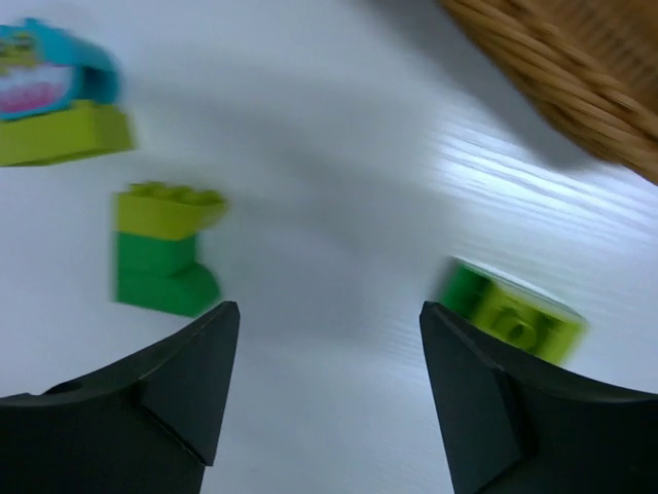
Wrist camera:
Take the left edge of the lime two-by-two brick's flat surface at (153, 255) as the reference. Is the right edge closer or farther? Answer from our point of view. Closer.
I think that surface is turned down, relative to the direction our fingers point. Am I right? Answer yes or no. No.
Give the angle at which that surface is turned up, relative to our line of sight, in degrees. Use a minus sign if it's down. -14
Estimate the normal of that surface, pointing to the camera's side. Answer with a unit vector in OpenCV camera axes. [-0.14, 0.19, -0.97]
